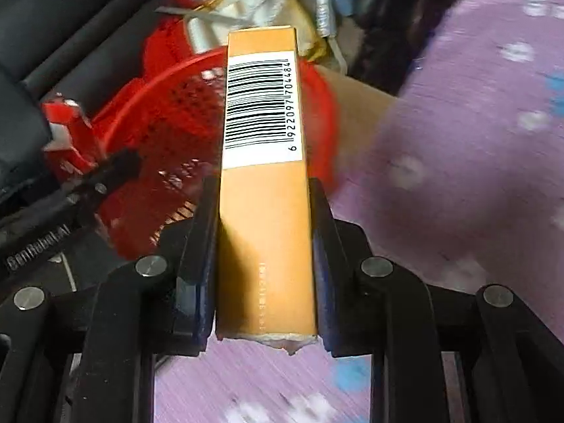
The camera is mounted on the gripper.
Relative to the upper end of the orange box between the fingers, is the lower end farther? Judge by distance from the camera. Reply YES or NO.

NO

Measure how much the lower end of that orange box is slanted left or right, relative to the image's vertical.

1° right

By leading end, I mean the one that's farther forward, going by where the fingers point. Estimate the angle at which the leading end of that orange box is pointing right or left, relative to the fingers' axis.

1° left

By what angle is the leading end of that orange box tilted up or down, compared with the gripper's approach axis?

34° up

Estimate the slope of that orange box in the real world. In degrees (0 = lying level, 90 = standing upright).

4°

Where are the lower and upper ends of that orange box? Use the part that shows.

[267, 352] and [259, 27]

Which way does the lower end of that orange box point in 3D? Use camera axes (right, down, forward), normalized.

x=0.05, y=0.92, z=-0.39

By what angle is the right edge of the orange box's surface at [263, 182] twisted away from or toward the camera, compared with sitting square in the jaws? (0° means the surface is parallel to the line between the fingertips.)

6° toward the camera

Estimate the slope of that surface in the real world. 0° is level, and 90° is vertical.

15°

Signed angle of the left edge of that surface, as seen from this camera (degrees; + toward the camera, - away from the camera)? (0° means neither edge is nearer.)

-6

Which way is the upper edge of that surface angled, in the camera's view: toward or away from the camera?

away from the camera

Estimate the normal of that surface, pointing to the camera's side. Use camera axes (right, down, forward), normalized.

x=-0.05, y=-0.39, z=-0.92

